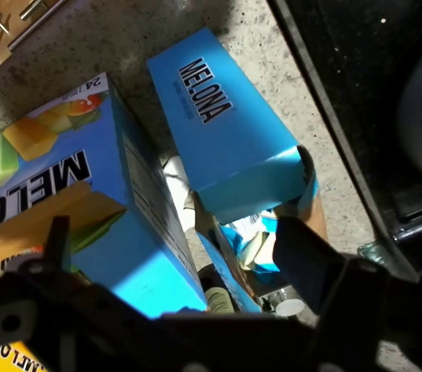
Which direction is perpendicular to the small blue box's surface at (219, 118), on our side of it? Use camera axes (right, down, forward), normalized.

(-0.35, -0.64, -0.69)

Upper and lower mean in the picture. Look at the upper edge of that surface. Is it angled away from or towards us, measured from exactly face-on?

away

